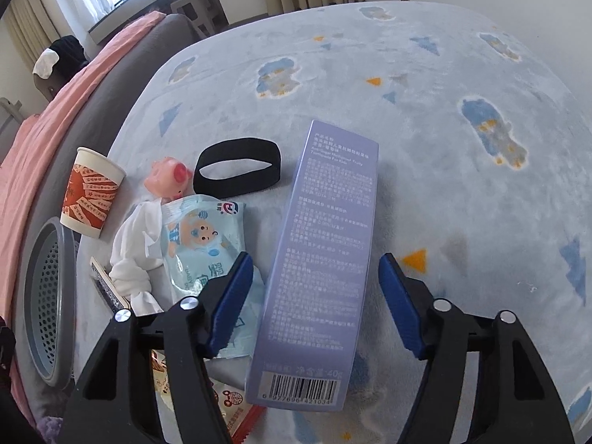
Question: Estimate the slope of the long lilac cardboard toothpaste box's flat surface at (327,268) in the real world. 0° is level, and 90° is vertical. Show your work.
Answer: Normal (right, down, forward): [0.19, -0.34, -0.92]
Up: [-0.23, -0.38, -0.89]
Result: 25°

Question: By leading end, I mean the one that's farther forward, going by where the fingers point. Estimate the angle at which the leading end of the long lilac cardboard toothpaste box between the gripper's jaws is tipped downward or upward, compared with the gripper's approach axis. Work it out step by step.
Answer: Ends: upper (342,124); lower (294,413)
Axis, lower to upper (right, down, forward): [0.20, -0.90, 0.38]
Fingers: [0.08, -0.36, 0.93]
Result: Up by 45°

